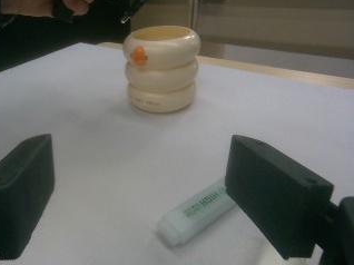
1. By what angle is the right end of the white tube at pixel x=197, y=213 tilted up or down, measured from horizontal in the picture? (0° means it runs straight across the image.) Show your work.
Ends: right x=231, y=188; left x=163, y=237
Result: up by 35 deg
